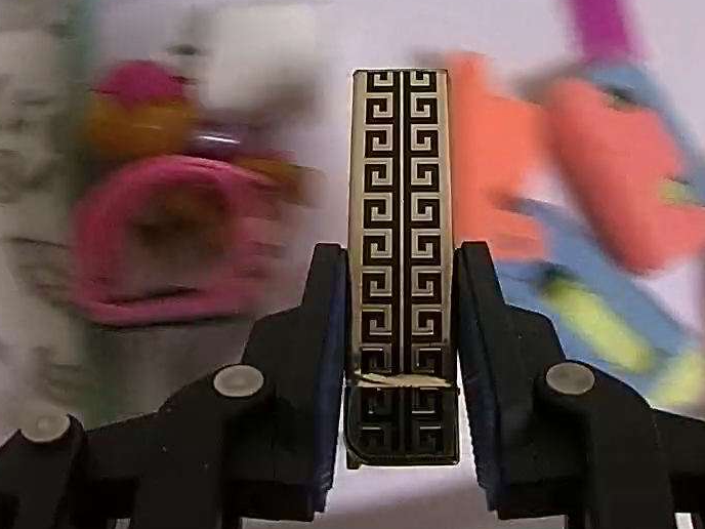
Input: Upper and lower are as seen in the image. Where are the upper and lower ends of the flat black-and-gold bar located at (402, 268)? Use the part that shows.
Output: (403, 68) and (401, 467)
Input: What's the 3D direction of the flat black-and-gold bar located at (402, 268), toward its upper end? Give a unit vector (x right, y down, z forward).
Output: [0.03, -0.98, 0.18]
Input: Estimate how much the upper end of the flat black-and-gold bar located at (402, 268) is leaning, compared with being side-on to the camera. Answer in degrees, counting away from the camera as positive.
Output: 11
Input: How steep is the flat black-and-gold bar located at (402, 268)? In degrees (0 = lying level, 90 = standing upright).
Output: 1°
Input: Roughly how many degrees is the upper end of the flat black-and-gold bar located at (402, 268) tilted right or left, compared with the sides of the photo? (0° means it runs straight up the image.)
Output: 0°
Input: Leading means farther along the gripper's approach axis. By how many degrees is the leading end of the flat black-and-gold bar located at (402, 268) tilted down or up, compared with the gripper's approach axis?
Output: up by 50°
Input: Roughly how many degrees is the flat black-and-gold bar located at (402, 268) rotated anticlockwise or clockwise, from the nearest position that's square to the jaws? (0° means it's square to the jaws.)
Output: clockwise by 1°
